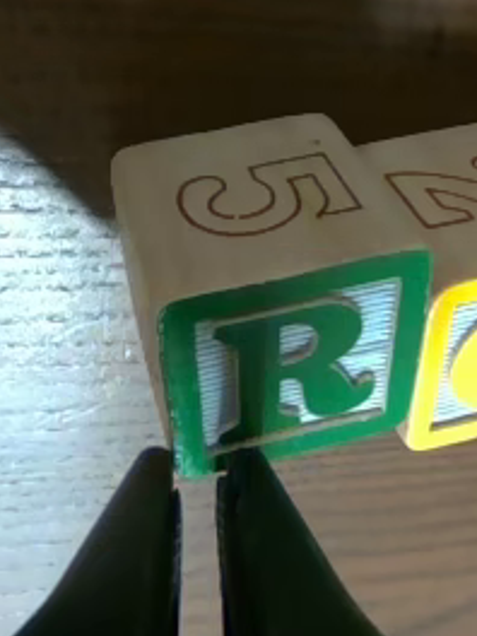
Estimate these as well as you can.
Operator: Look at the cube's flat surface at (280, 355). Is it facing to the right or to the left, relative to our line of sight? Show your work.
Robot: Normal (right, down, forward): (0.24, 0.62, -0.75)
Result: To the right
